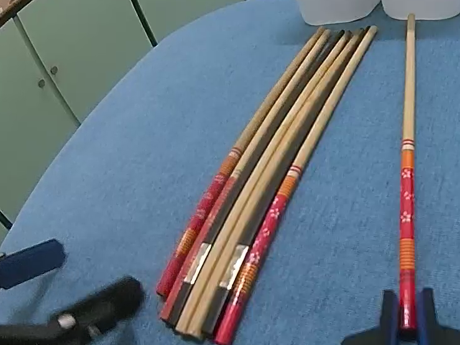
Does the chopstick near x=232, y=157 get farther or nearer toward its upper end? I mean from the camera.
farther

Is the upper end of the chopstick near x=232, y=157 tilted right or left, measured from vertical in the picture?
right

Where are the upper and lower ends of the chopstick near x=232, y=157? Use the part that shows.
x=322, y=28 and x=160, y=296

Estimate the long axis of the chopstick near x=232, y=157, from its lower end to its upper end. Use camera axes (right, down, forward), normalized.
(0.43, -0.72, 0.54)

